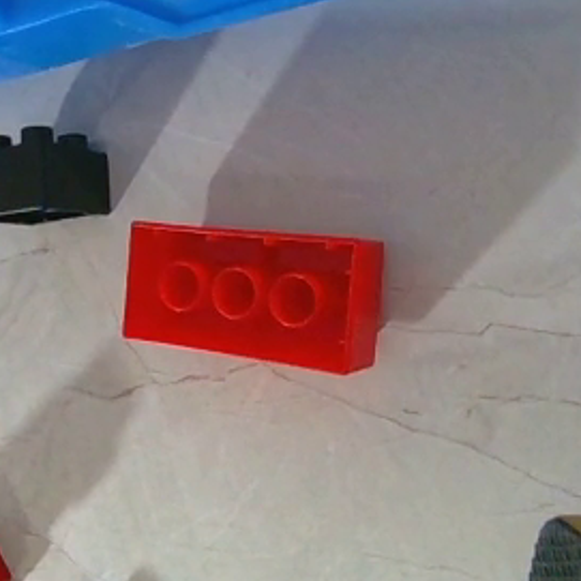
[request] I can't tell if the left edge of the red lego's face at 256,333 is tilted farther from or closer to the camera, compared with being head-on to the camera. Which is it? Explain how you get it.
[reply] Normal (right, down, forward): [-0.38, -0.03, -0.92]
Result: Farther.
